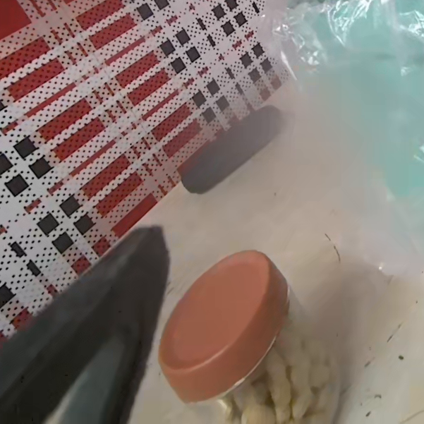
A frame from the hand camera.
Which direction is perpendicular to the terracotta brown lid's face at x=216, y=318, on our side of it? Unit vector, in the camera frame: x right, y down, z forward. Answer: x=-0.54, y=-0.68, z=-0.49
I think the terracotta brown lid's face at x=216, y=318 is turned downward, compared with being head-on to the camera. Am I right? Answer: No.
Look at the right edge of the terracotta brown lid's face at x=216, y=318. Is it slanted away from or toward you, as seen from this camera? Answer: Toward.
